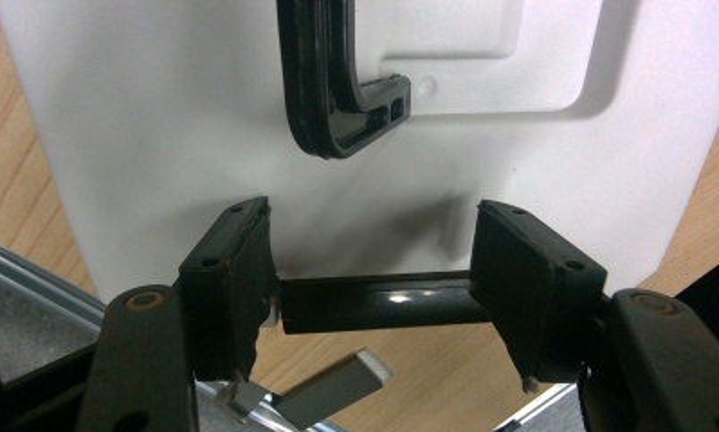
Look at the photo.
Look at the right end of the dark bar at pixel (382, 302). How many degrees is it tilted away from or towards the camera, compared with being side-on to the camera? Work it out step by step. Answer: Ends: right (486, 296); left (281, 308)
Axis, left to right (right, down, forward): (1.00, -0.05, 0.08)
Result: 8 degrees away.
